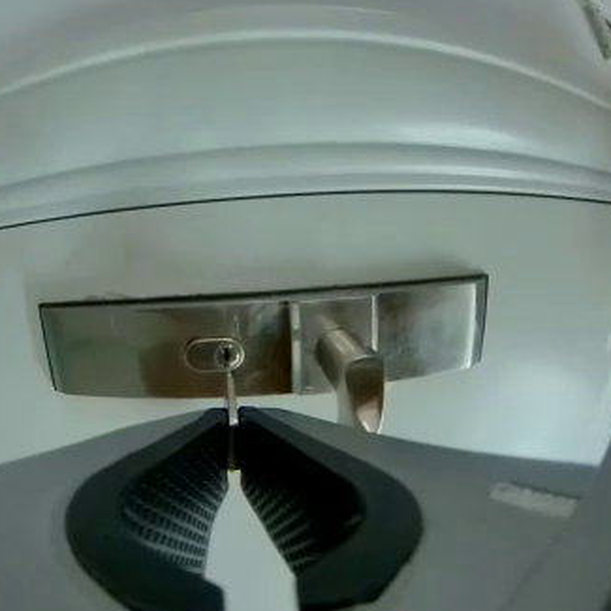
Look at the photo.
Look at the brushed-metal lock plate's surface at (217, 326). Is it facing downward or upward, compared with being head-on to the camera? down
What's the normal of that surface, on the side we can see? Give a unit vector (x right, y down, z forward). (0.23, 0.23, -0.94)
